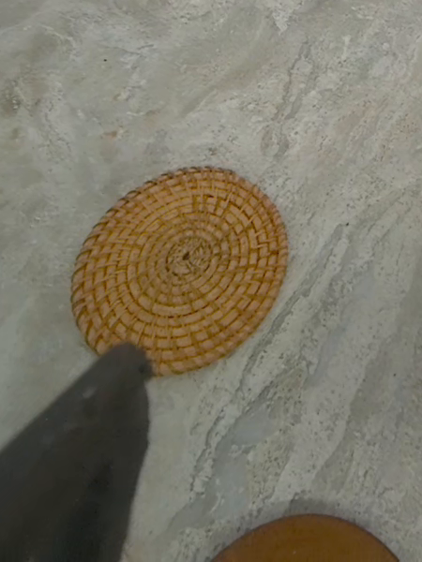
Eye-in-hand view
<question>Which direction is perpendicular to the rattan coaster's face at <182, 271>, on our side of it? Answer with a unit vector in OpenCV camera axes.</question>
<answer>[-0.14, -0.43, -0.89]</answer>
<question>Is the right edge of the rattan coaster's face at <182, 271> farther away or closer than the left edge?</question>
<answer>closer</answer>
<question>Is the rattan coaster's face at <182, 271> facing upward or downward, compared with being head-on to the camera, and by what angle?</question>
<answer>27 degrees upward</answer>
